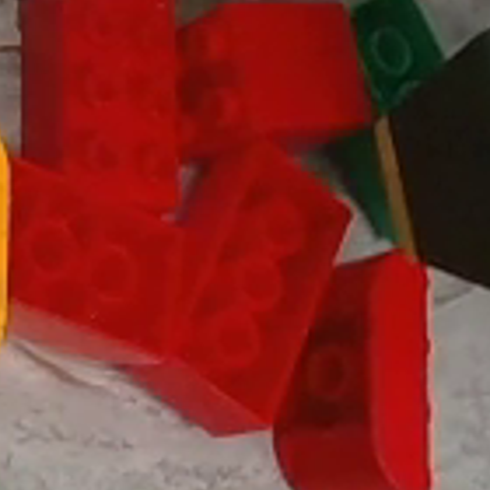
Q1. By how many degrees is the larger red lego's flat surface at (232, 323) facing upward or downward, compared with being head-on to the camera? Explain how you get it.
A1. Normal (right, down, forward): (0.65, -0.22, -0.73)
Result: 13 degrees up.

